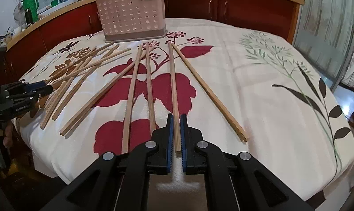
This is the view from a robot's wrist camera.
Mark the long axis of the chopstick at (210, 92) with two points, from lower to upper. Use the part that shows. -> (246, 142) and (171, 44)
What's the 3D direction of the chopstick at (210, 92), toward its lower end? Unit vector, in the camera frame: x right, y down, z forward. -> [0.33, 0.70, -0.63]
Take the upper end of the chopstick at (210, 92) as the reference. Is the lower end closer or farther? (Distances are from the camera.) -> closer
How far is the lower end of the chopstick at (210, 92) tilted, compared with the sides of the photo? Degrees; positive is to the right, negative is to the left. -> 37
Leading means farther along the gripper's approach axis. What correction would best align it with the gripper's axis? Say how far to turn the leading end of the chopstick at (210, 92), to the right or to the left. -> turn it 21° to the right
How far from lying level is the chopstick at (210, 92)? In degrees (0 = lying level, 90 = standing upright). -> 0°
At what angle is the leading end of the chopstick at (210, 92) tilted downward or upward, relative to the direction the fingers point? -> 25° upward
